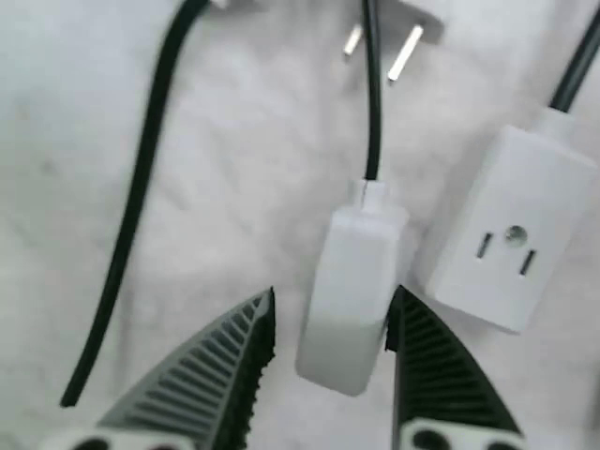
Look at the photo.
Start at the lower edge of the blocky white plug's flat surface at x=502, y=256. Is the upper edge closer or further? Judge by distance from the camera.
closer
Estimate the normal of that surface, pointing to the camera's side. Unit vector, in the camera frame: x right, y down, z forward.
x=-0.01, y=0.28, z=-0.96
